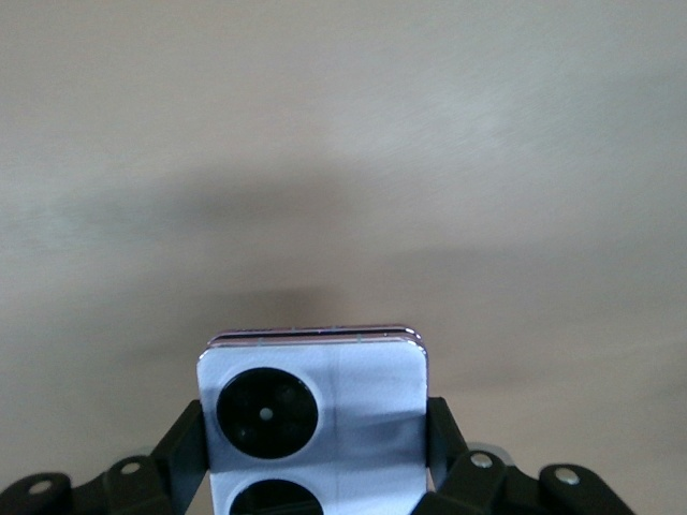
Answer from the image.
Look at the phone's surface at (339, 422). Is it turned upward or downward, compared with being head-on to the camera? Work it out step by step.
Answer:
Normal (right, down, forward): [0.06, 0.18, -0.98]
Result: Down.
